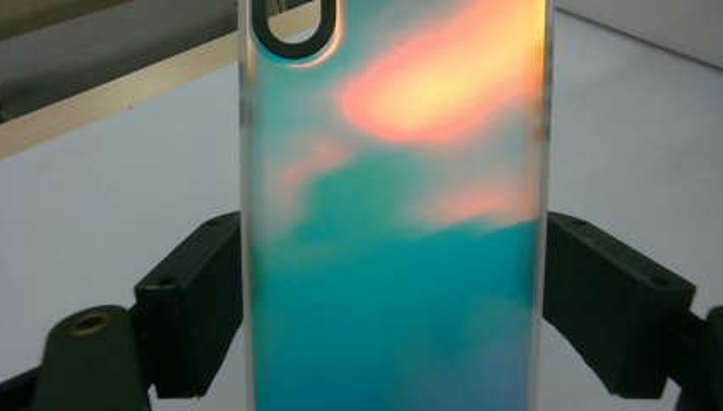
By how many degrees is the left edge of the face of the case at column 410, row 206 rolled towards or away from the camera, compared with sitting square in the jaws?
Towards by 1°.
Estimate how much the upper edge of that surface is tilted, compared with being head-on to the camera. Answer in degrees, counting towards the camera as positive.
7
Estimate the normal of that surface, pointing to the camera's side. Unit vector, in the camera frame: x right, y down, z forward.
(0.02, 0.13, -0.99)
